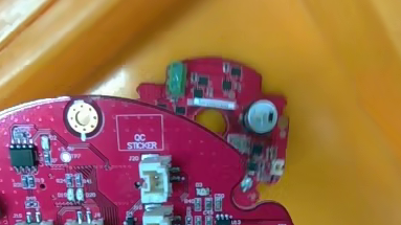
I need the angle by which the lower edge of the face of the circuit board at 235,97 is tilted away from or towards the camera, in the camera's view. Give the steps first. Normal (right, down, forward): (0.04, -0.10, -0.99)
Result: 8° towards
